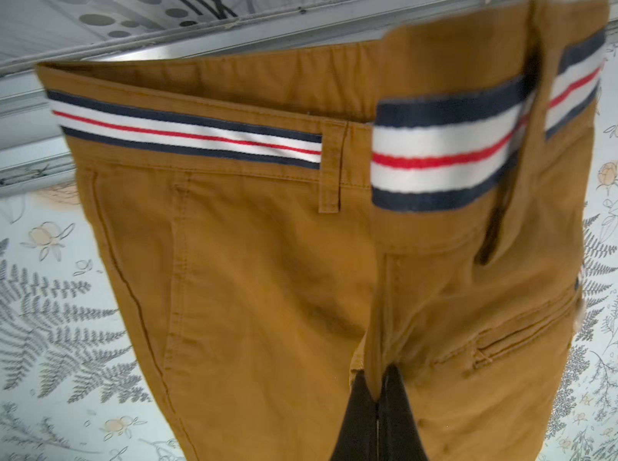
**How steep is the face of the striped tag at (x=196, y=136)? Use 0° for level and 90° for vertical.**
8 degrees

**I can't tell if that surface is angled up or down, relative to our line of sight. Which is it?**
down

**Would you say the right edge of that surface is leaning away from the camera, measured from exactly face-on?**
no

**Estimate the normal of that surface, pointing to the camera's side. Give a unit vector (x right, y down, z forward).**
[-0.15, 0.42, -0.90]

